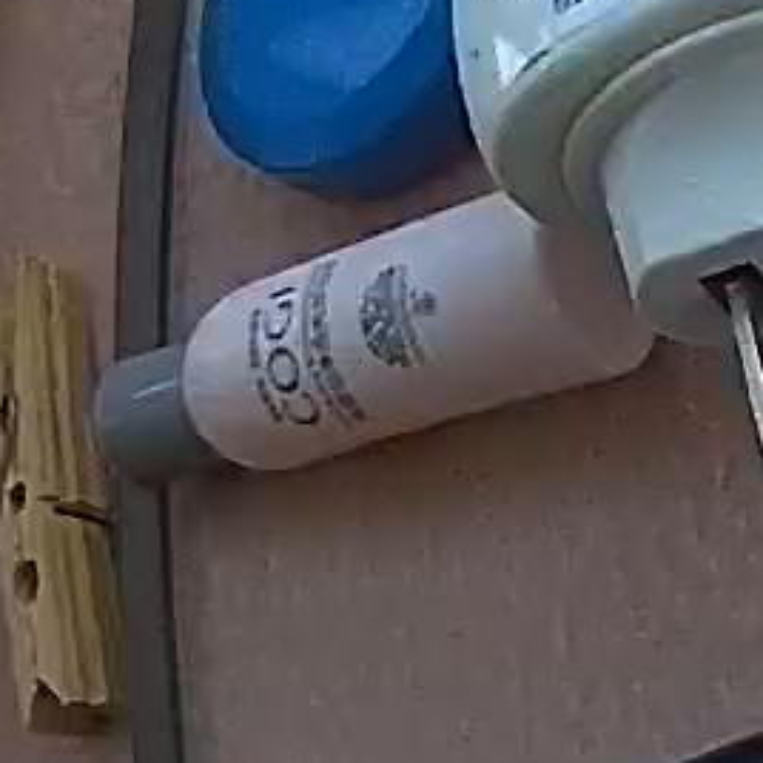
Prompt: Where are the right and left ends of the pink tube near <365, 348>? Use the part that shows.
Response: <633, 258> and <102, 443>

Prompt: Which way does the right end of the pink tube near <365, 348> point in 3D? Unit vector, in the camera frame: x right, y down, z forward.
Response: [0.70, -0.22, -0.68]

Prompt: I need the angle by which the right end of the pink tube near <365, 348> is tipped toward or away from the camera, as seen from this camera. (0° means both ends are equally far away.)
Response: toward the camera by 44 deg

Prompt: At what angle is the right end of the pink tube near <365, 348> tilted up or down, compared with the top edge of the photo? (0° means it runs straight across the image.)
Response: up by 19 deg

